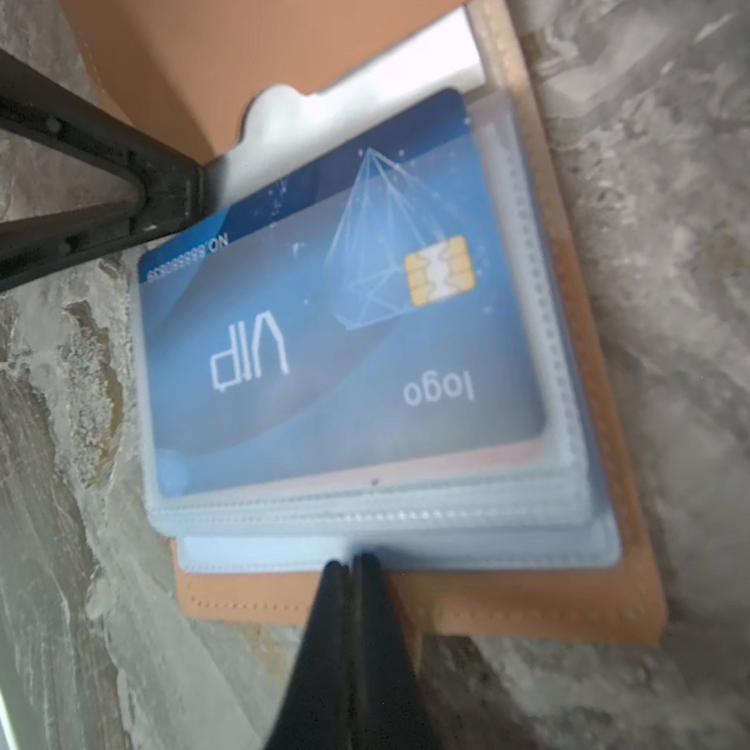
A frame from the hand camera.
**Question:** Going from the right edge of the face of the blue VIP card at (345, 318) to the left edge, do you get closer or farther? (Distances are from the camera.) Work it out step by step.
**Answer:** Normal (right, down, forward): (-0.47, 0.03, -0.88)
Result: farther

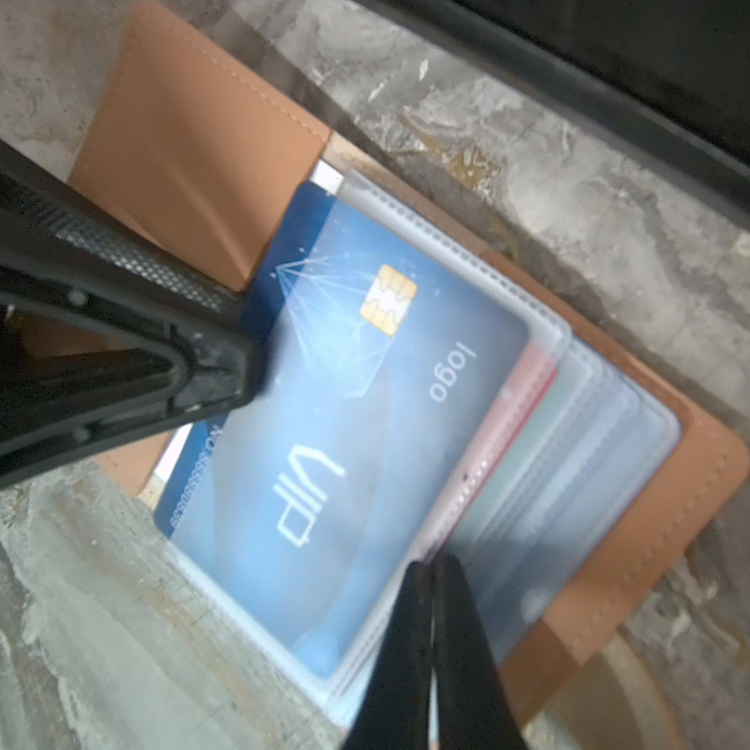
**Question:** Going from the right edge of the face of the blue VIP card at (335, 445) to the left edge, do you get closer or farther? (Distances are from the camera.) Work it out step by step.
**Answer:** Normal (right, down, forward): (-0.42, 0.15, -0.89)
Result: farther

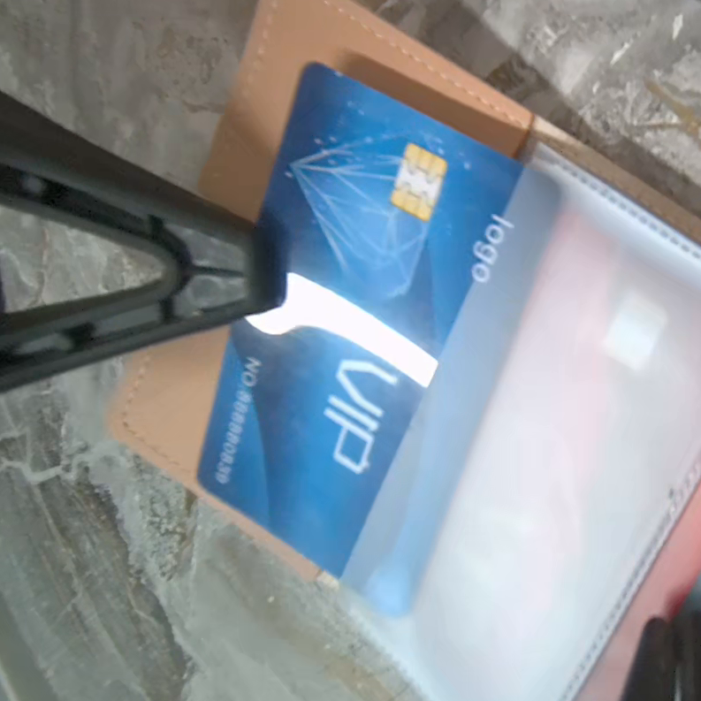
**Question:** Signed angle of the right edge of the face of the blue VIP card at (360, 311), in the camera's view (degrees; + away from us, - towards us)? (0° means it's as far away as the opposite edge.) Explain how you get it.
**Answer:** Normal (right, down, forward): (-0.66, 0.17, -0.73)
Result: -41

